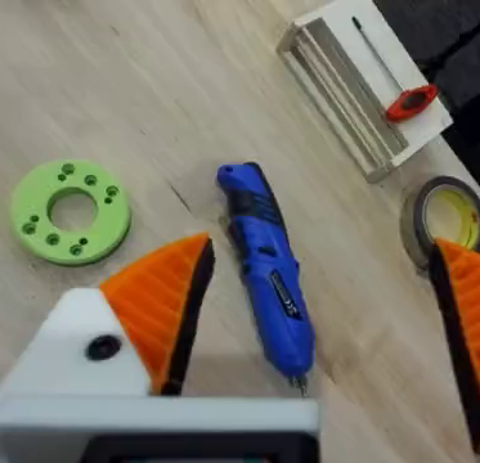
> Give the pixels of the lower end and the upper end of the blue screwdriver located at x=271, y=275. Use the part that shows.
x=301, y=396 and x=242, y=160
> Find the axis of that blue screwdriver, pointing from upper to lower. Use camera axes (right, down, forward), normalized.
(0.23, 0.96, -0.19)
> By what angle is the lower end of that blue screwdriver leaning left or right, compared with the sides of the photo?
Right by 14°.
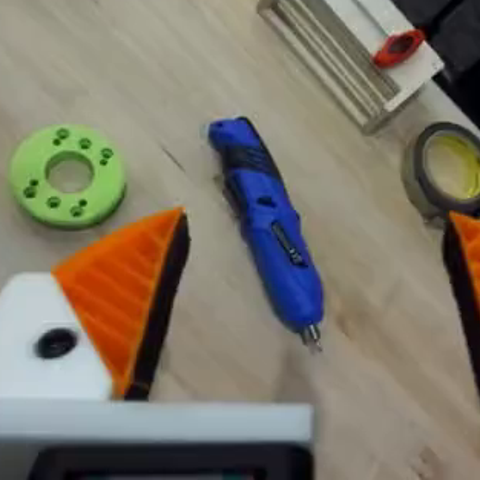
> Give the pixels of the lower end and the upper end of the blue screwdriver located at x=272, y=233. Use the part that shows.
x=315, y=351 and x=229, y=116
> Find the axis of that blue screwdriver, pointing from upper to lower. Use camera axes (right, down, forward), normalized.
(0.33, 0.93, -0.19)
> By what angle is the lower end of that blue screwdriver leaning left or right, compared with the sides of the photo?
Right by 20°.
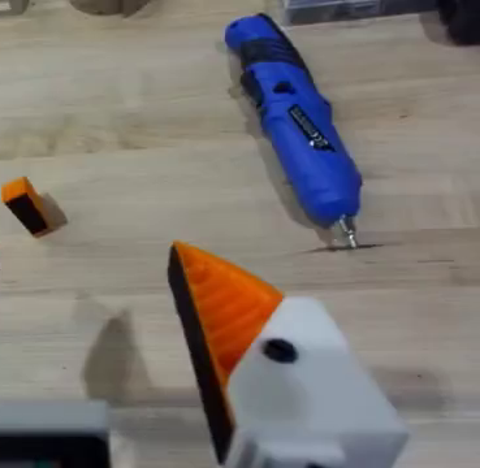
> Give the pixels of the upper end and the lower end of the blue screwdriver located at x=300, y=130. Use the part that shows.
x=247, y=13 and x=354, y=248
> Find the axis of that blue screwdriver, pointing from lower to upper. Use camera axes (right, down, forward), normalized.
(-0.30, -0.91, 0.29)
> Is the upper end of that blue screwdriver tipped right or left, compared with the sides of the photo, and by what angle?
Left by 24°.
